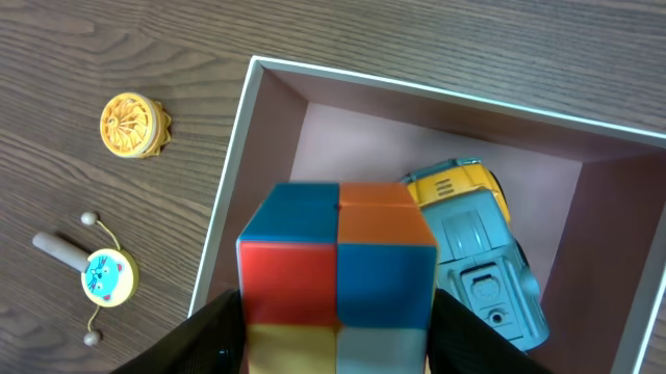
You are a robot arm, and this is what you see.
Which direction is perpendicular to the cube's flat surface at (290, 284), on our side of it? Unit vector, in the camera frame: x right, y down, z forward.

[-0.01, 0.31, -0.95]

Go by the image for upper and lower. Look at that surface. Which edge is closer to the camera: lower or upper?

Upper

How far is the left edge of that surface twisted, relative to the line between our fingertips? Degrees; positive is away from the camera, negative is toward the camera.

1

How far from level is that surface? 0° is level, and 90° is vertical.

22 degrees

